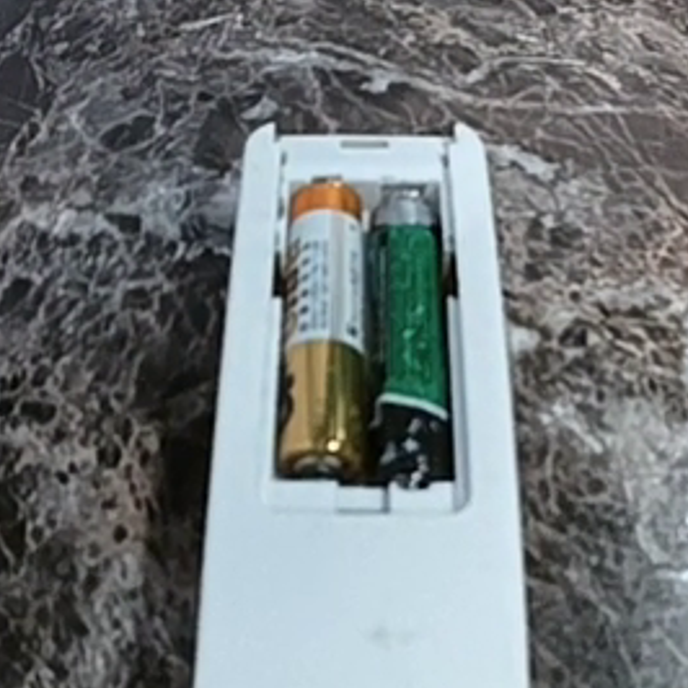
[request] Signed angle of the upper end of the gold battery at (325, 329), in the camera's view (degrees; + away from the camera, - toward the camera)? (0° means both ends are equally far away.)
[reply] 35
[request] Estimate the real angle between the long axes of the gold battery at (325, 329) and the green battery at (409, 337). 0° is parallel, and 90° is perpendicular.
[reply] 1 degree.
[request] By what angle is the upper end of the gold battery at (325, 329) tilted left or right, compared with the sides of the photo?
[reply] Right by 1 degree.
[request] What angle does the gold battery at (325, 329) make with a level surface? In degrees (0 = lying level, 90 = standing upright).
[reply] 1 degree.
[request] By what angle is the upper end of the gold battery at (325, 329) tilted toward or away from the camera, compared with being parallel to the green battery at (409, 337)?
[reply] Away by 1 degree.
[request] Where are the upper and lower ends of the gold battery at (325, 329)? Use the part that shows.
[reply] (327, 179) and (322, 479)
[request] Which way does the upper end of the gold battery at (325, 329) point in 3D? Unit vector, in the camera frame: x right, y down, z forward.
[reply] (0.00, -0.84, 0.55)
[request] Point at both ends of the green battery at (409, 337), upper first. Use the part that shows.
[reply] (403, 187) and (414, 487)
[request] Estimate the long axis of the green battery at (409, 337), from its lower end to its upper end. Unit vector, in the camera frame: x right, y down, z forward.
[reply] (0.01, -0.84, 0.54)
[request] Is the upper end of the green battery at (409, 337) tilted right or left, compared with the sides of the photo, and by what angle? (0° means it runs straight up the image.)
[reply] Left by 2 degrees.
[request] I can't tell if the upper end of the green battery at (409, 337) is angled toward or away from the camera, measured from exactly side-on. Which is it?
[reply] Away.
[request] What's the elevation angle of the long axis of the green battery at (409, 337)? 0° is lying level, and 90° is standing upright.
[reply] 1 degree.
